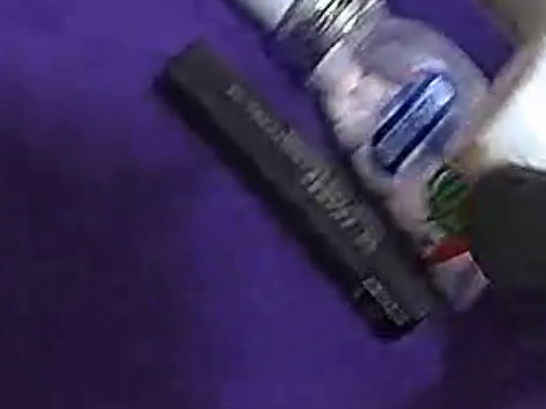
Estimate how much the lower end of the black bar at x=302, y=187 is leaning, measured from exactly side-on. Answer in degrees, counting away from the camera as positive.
5
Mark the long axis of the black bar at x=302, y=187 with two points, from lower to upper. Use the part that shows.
x=421, y=325 and x=172, y=58
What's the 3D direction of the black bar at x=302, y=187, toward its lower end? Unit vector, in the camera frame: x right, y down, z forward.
(0.72, 0.69, 0.07)
